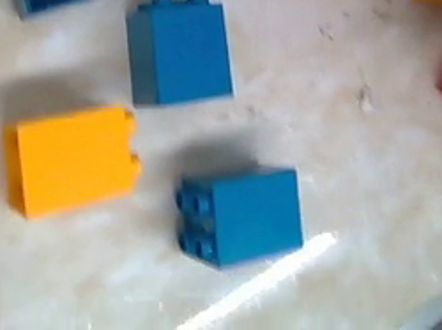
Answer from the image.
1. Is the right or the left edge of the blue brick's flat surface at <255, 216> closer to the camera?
The left edge.
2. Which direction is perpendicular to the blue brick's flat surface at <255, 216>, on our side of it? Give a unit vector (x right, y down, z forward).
(0.43, 0.06, -0.90)
